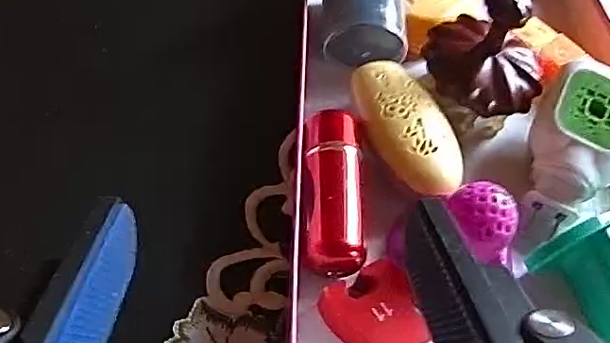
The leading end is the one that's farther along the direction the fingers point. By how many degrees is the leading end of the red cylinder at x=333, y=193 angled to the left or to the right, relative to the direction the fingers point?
right by 4 degrees
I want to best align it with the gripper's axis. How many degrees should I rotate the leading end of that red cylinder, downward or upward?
turn it down by 31 degrees
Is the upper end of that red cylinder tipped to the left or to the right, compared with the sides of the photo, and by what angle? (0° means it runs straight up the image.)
left by 1 degree
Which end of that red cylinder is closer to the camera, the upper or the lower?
lower
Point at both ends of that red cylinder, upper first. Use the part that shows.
x=332, y=109 and x=334, y=277
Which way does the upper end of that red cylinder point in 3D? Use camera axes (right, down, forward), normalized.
[0.01, -0.84, 0.53]
